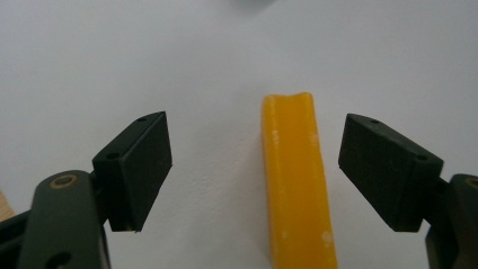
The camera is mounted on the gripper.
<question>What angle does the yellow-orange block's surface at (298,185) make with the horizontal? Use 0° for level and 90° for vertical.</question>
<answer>3 deg.</answer>
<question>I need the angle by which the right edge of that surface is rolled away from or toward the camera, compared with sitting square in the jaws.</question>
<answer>Toward the camera by 5 deg.</answer>
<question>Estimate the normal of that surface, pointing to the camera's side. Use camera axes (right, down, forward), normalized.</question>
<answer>[-0.08, -0.31, -0.95]</answer>
